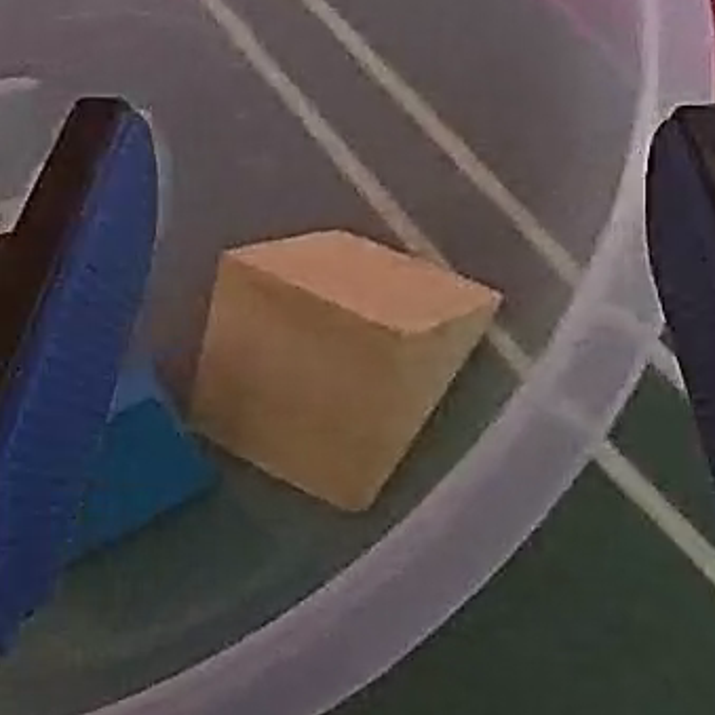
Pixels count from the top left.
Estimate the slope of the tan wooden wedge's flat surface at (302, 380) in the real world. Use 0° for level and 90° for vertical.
48 deg
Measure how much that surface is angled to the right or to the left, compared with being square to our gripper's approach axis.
27 deg to the left
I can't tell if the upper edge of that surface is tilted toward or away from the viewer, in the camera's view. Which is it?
toward the viewer
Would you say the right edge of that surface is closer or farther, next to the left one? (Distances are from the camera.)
closer
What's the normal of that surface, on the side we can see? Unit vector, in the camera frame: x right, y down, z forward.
x=-0.45, y=0.28, z=-0.85
